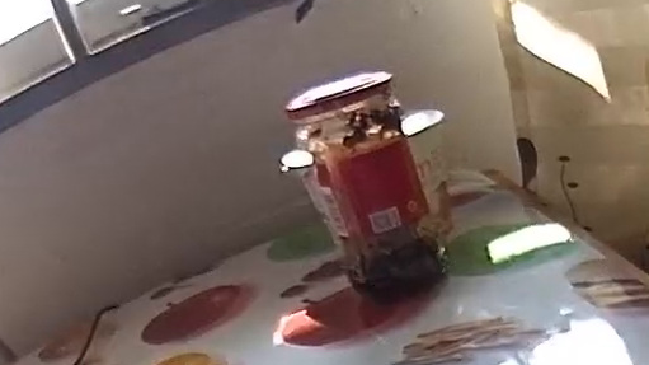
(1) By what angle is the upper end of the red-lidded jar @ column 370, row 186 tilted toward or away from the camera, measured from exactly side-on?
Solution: Toward by 15°
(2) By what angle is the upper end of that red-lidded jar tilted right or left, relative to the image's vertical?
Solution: Left by 18°
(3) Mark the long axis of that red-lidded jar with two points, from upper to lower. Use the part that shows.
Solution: column 335, row 79 and column 405, row 293
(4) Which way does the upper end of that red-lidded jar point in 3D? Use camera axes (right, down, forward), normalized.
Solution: [-0.32, -0.92, -0.23]
